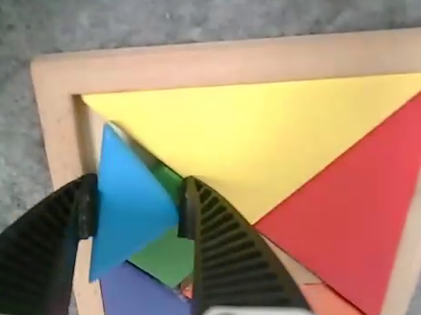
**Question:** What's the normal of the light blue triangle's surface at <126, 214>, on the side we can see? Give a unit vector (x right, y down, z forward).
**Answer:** [0.08, 0.26, -0.96]

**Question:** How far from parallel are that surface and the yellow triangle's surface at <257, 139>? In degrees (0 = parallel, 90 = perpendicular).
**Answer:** 13°

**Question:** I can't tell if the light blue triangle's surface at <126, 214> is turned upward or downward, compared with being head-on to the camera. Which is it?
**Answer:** downward

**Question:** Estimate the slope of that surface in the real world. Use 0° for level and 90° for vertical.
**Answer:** 14°

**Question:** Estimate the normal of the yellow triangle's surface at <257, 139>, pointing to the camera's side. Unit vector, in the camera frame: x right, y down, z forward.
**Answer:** [0.13, 0.46, -0.88]

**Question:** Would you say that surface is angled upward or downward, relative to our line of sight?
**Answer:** downward

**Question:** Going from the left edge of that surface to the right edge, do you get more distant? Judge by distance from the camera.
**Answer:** yes

